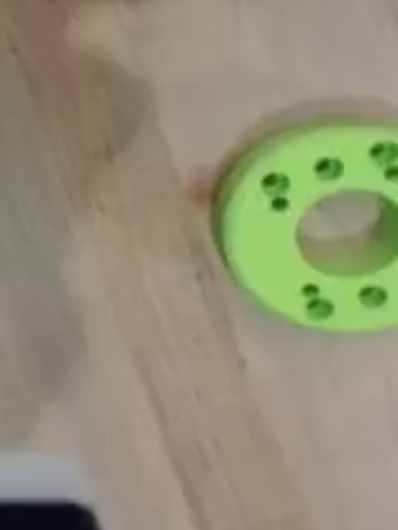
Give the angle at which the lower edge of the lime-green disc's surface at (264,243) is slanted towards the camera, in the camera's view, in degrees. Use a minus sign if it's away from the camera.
-19

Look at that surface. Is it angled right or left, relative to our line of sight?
right

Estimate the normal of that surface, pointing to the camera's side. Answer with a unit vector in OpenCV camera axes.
(0.21, 0.34, -0.92)

